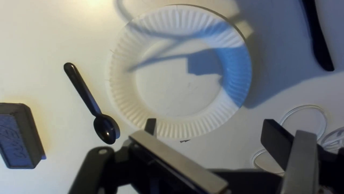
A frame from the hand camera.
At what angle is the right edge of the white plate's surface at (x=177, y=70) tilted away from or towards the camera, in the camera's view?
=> Away by 4 deg.
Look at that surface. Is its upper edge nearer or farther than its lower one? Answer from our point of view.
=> Nearer.
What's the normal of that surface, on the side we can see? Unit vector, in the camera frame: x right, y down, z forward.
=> (0.04, 0.51, -0.86)
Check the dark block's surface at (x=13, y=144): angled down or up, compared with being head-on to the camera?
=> Down.
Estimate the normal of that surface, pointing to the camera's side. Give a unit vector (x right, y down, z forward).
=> (0.01, 0.49, -0.87)
